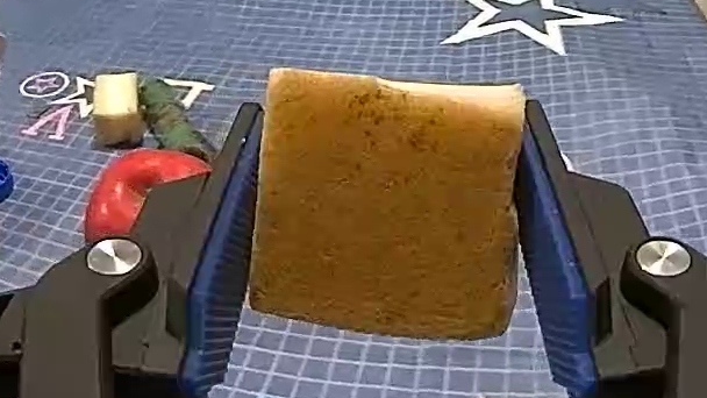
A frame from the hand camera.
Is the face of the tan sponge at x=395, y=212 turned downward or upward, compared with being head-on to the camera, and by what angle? 11 degrees downward
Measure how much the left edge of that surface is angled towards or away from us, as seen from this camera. 1 degree away from us
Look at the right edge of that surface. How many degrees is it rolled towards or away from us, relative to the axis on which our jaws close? 2 degrees towards us
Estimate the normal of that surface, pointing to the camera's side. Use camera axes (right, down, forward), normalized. (-0.08, 0.16, -0.98)
